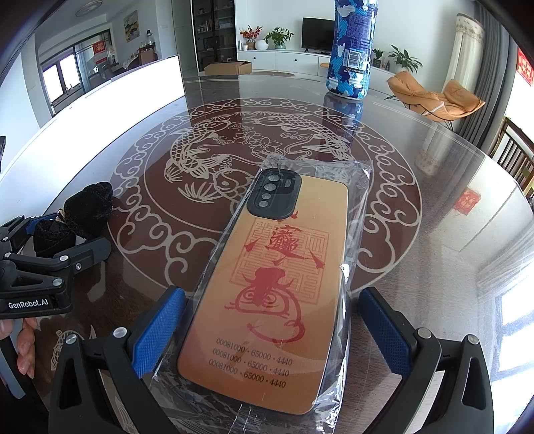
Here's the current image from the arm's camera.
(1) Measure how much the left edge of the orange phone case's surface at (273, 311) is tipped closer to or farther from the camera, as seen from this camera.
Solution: 1 deg farther from the camera
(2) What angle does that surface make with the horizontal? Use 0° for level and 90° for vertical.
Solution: 2 deg
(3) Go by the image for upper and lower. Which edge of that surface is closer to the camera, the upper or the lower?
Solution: The lower edge
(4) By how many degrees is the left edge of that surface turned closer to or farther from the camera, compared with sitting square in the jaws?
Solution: 2 deg farther from the camera
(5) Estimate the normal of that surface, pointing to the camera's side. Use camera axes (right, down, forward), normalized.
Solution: (-0.04, -0.65, -0.76)
